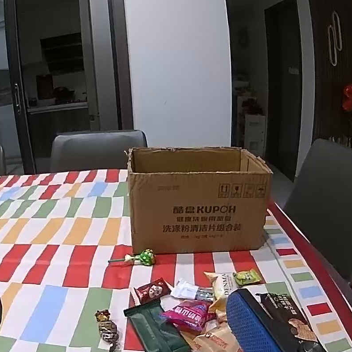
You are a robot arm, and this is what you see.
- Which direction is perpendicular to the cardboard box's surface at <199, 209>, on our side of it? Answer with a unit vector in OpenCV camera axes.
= x=0.10, y=0.37, z=-0.92
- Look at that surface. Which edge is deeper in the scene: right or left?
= The right edge.
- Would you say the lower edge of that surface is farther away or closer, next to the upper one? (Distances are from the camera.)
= Farther away.
